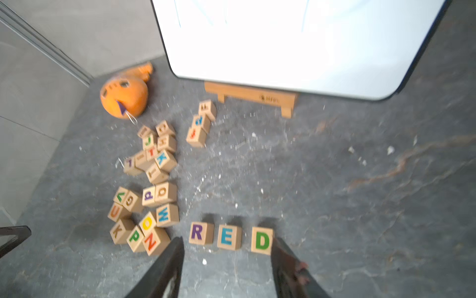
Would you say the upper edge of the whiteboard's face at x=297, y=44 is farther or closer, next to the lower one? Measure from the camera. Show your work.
Normal (right, down, forward): (-0.47, 0.59, -0.66)
Result: Closer

